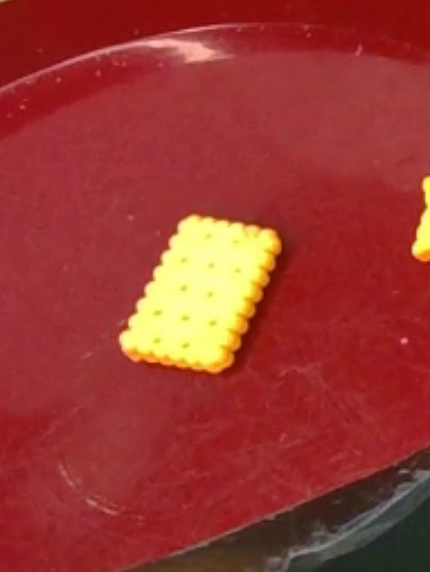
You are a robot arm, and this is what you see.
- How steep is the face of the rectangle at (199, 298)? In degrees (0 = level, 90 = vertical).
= 1 degree.
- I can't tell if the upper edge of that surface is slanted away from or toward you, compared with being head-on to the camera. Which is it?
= Away.
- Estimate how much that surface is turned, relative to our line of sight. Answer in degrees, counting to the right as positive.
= -30
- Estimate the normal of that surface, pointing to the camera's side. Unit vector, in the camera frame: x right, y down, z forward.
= x=-0.45, y=-0.39, z=-0.81
